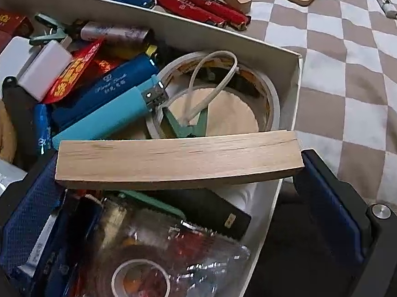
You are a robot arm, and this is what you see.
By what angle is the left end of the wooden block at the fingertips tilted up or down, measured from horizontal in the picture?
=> Down by 3 deg
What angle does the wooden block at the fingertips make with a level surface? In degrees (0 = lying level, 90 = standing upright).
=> 1 deg
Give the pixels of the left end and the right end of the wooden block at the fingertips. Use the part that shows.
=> column 55, row 163 and column 302, row 152
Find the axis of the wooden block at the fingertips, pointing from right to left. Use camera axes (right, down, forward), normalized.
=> (-1.00, 0.05, -0.08)
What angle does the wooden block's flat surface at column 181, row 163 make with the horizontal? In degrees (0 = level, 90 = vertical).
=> 6 deg
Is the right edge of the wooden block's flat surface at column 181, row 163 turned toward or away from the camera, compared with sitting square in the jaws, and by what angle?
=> Toward by 1 deg
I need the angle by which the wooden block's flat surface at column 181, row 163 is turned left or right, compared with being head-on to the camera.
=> 0 deg
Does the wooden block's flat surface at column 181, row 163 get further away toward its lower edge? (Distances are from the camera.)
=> No
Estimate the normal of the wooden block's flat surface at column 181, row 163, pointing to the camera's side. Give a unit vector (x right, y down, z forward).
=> (0.04, -0.50, -0.87)
